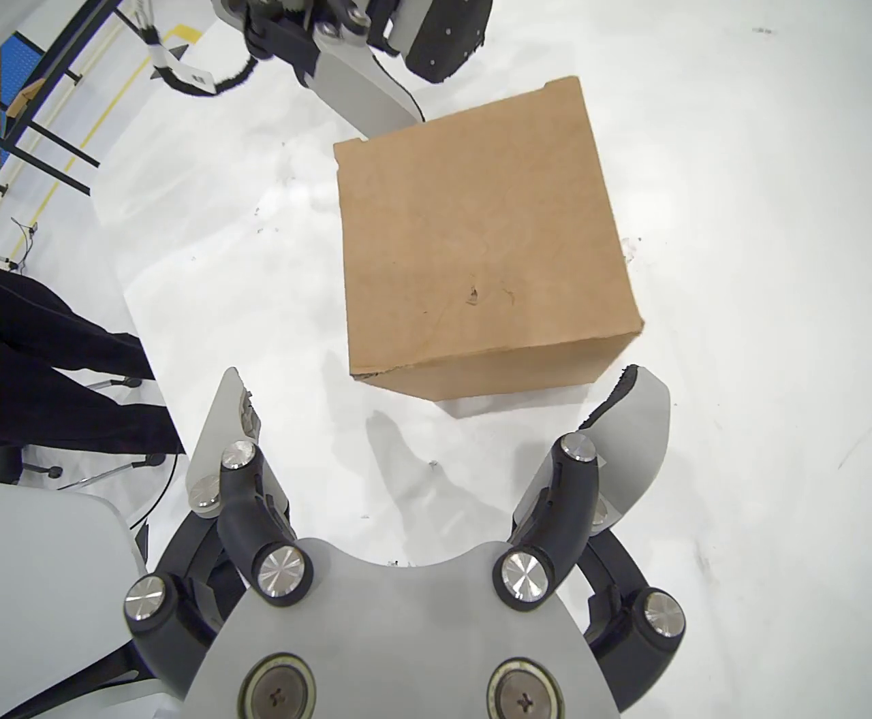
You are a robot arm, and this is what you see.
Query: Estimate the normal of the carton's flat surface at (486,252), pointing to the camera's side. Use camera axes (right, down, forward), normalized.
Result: (-0.25, -0.15, -0.96)
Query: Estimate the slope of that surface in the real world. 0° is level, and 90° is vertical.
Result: 5°
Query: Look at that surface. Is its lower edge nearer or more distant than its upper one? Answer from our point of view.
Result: nearer
